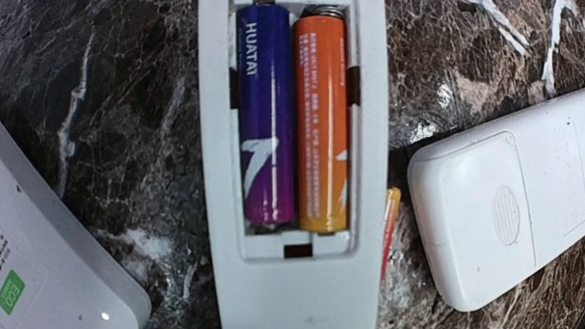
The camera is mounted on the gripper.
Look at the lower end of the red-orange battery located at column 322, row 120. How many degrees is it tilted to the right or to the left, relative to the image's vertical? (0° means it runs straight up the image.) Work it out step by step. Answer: Ends: lower column 324, row 232; upper column 317, row 7
Result: to the right by 2 degrees
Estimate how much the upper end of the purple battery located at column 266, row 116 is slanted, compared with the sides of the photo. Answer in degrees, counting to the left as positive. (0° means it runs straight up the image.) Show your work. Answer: Ends: upper column 264, row 5; lower column 271, row 227
Result: 2
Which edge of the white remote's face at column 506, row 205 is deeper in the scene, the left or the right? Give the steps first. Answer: Normal (right, down, forward): x=0.10, y=-0.01, z=-0.99
Result: the right edge
